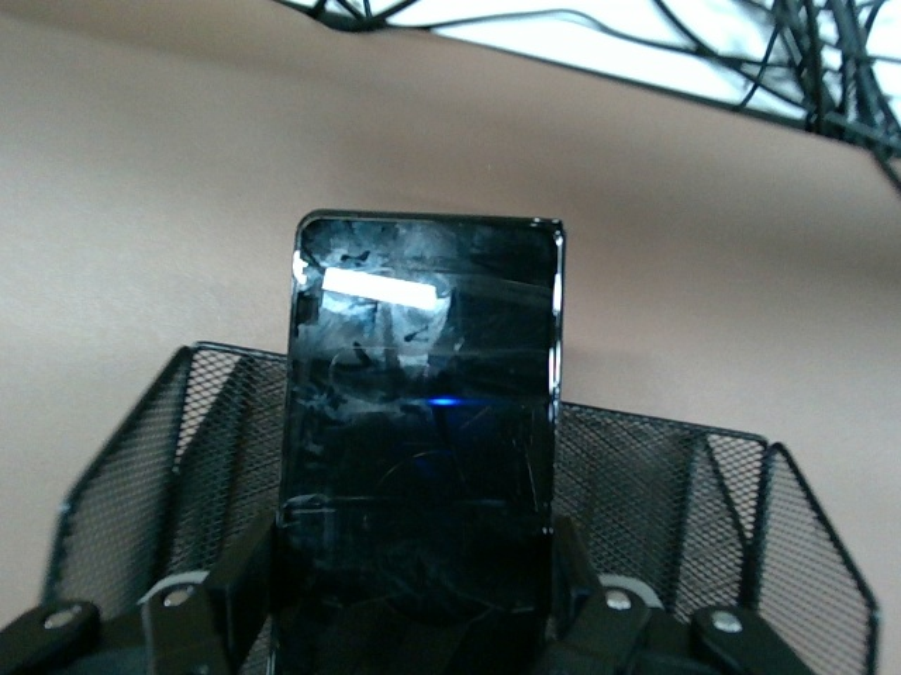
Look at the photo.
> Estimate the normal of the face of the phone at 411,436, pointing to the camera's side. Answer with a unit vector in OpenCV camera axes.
x=-0.03, y=-0.05, z=-1.00
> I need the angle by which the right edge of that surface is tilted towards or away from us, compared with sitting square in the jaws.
2° towards us.
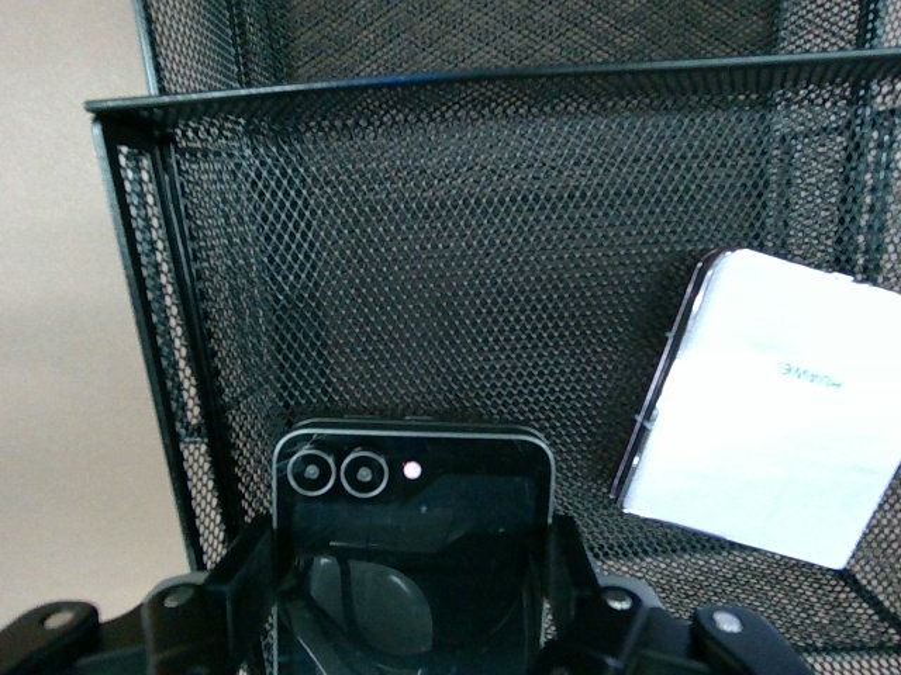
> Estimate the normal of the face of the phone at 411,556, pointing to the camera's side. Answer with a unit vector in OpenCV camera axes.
x=0.01, y=0.05, z=-1.00
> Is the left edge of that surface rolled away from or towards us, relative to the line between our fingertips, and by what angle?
0°.
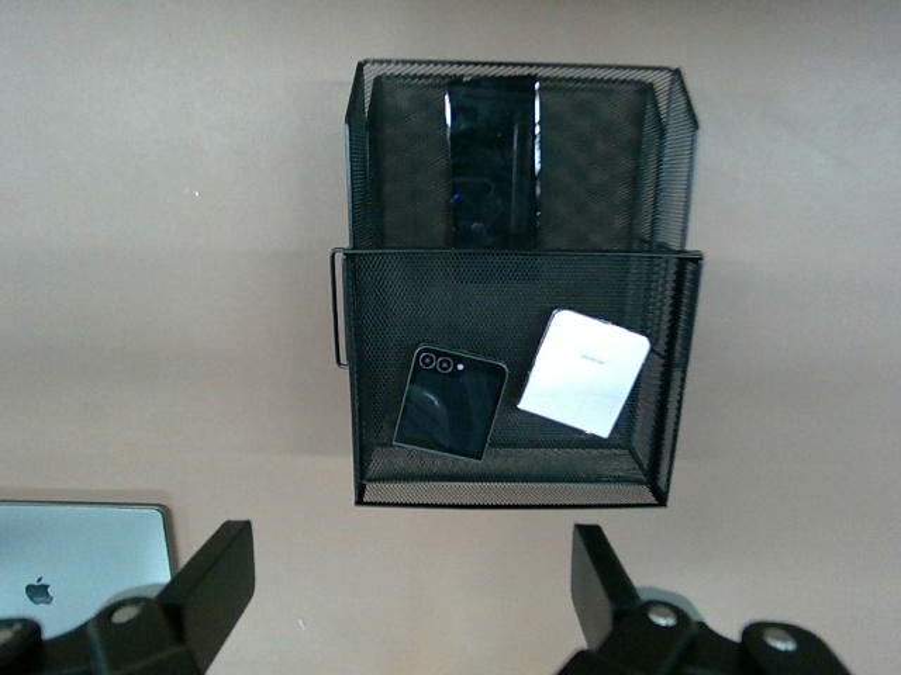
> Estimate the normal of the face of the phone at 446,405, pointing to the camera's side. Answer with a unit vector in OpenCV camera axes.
x=-0.01, y=0.25, z=-0.97
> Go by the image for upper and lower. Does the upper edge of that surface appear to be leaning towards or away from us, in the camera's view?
Towards us.
